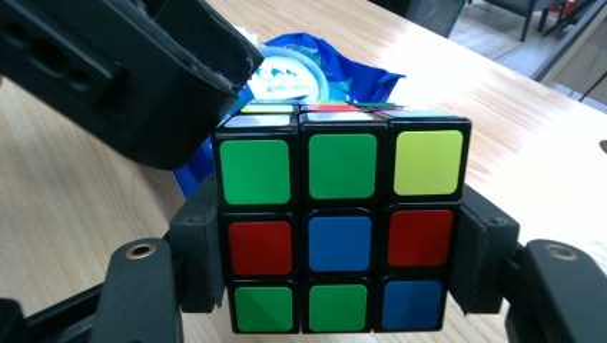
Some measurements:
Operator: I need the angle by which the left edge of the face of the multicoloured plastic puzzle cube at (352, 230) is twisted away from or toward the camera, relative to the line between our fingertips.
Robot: 2° toward the camera
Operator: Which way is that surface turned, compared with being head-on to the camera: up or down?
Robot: Down
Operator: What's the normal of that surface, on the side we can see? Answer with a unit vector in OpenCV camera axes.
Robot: [0.05, 0.27, -0.96]
